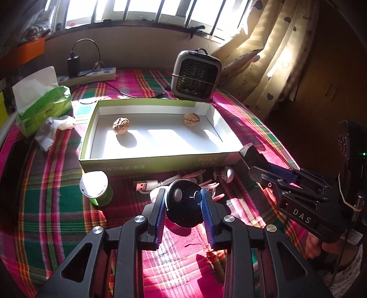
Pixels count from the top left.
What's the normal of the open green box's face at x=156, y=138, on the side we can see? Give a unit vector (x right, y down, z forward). x=0.25, y=-0.67, z=-0.70
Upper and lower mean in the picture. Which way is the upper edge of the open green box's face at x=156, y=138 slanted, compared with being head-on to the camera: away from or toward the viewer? away
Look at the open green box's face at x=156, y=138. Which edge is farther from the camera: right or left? right
